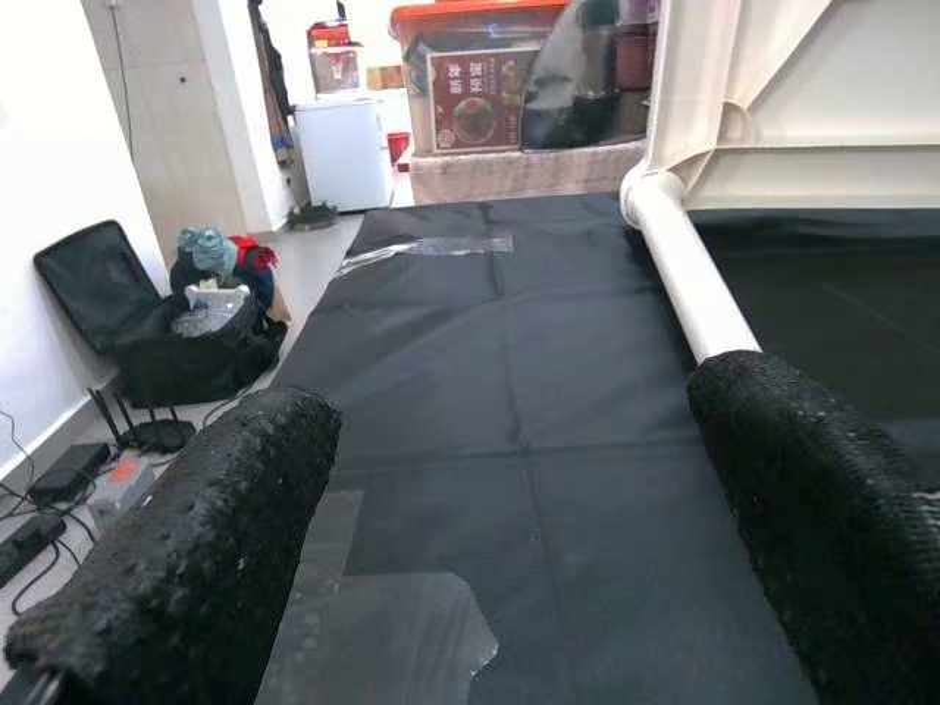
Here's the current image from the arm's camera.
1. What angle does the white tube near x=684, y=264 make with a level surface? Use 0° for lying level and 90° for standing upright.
13°
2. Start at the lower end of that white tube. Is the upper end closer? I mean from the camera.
no
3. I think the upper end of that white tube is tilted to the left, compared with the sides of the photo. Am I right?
yes
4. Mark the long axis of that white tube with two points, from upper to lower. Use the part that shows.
x=640, y=166 and x=728, y=362
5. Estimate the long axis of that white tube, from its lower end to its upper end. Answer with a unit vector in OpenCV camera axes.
[0.04, -0.65, 0.76]
